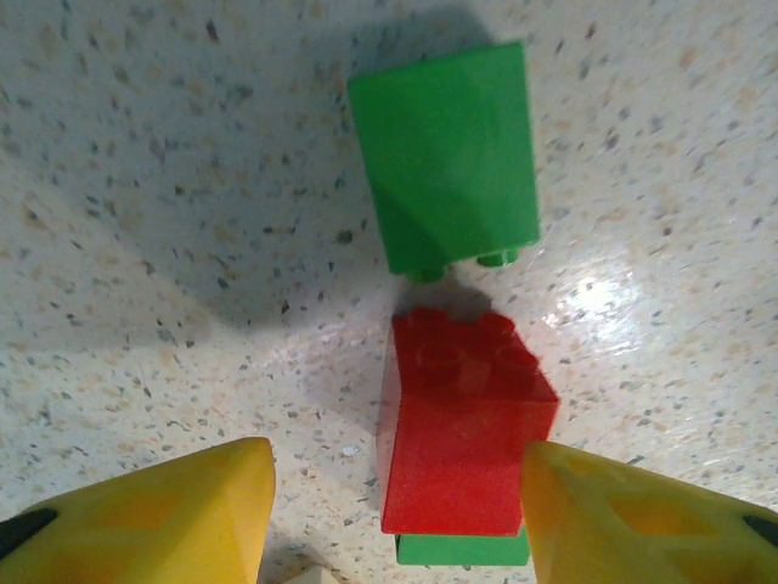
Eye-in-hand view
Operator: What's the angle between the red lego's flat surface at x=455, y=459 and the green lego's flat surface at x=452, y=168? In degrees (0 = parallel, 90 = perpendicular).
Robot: 0°
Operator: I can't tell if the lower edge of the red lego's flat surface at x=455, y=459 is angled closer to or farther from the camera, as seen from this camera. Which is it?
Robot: farther
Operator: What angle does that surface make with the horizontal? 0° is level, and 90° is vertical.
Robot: 0°
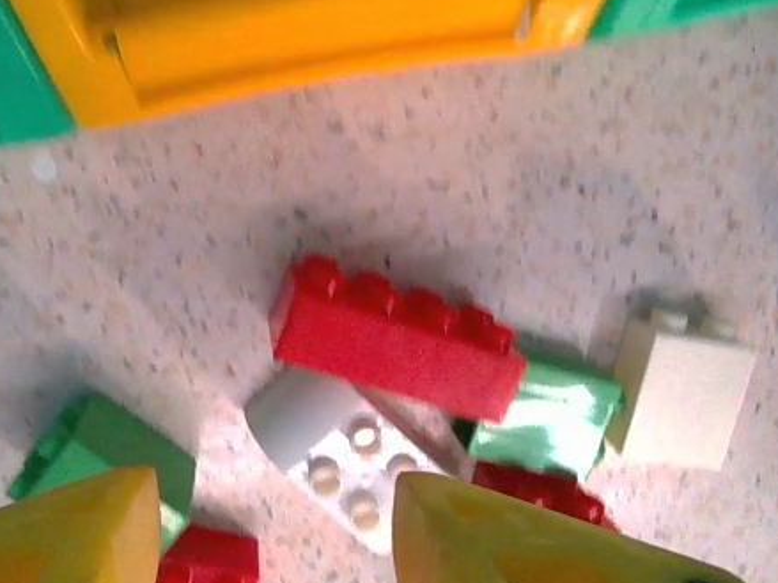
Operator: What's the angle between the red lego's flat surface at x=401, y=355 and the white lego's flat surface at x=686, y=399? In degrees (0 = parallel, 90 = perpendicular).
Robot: 1°
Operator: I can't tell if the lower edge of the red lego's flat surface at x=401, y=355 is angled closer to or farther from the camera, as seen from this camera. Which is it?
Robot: farther
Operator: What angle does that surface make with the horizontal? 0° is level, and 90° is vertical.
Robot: 1°
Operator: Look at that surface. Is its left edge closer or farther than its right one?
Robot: closer
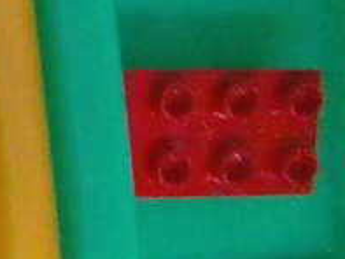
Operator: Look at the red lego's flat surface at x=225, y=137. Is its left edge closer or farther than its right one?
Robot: closer
